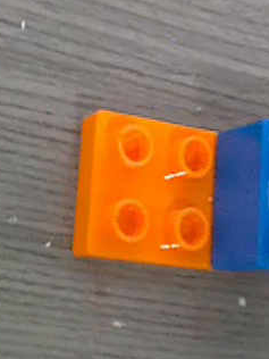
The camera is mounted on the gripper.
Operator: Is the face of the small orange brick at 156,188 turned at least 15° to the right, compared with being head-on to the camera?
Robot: Yep
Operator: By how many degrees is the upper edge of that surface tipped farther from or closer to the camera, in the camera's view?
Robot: 6° farther
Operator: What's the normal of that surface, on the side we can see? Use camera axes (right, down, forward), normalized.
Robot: [0.42, -0.10, -0.90]
